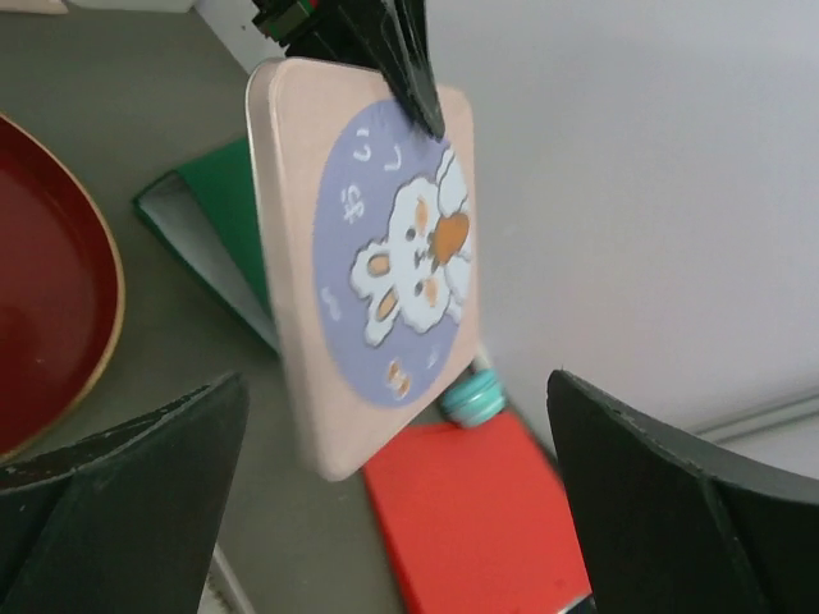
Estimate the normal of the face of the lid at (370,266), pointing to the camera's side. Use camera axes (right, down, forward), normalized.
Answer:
[0.85, 0.09, -0.53]
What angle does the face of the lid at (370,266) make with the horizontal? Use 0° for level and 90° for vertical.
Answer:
33 degrees
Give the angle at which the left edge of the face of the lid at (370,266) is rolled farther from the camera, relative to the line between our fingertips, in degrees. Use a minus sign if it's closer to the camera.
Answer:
-57
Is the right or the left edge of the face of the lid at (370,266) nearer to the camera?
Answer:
left
